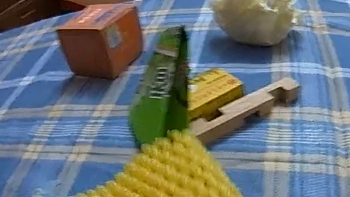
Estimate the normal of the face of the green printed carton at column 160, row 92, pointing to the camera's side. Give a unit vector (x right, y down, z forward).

x=-0.82, y=-0.20, z=-0.53

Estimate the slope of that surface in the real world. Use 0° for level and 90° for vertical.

51 degrees

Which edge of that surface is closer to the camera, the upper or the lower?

lower

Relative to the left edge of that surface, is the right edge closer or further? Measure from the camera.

closer

